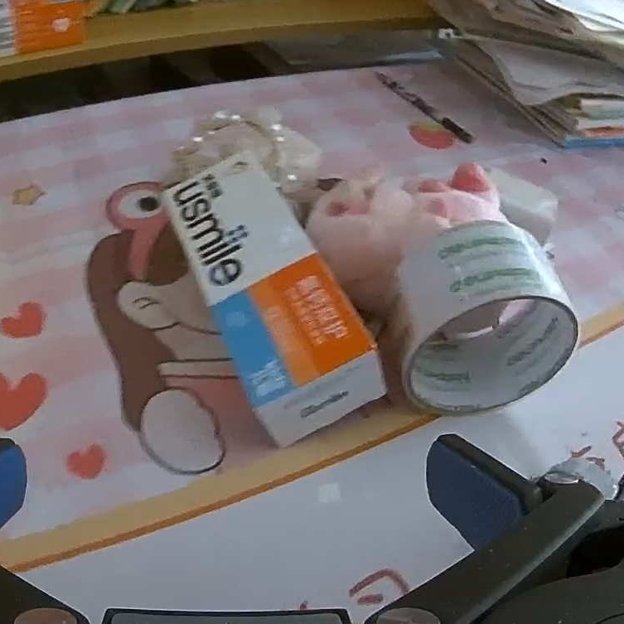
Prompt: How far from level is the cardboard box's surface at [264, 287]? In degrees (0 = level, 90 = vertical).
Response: 22 degrees

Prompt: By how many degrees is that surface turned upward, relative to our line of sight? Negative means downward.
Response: 37

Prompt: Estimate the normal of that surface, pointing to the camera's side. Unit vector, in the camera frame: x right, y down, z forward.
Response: x=-0.22, y=-0.55, z=-0.80

